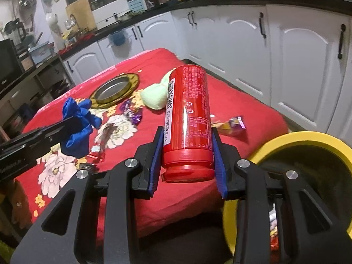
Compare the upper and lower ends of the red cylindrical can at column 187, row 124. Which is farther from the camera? The upper end.
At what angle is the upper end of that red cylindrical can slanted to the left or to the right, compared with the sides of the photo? 0°.
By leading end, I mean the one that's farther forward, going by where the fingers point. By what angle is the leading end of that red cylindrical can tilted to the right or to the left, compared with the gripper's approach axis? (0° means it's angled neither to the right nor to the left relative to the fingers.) 0°.
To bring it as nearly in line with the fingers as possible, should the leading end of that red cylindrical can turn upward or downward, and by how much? Turn it 36° downward.
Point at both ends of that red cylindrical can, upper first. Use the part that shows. column 187, row 64 and column 188, row 182
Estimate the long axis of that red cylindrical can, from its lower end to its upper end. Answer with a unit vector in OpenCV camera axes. [0.04, -0.90, 0.42]
